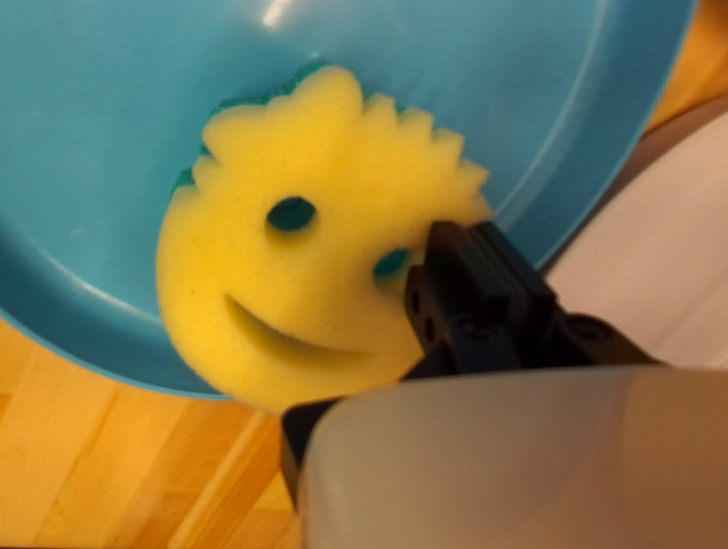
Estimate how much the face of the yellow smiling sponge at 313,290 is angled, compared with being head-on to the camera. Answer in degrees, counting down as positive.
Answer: 26
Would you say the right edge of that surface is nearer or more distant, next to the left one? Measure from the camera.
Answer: more distant
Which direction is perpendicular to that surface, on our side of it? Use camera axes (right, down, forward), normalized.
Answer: (0.25, 0.40, -0.88)
